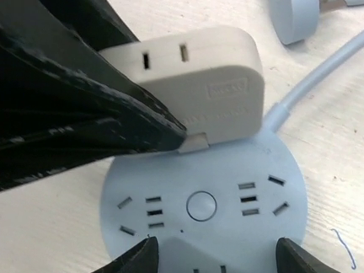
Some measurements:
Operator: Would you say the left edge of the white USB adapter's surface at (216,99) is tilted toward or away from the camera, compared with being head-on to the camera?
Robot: toward
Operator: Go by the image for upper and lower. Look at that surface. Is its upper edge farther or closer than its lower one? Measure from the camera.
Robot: closer
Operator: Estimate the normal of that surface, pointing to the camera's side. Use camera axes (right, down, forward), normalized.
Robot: [0.11, 0.85, -0.52]
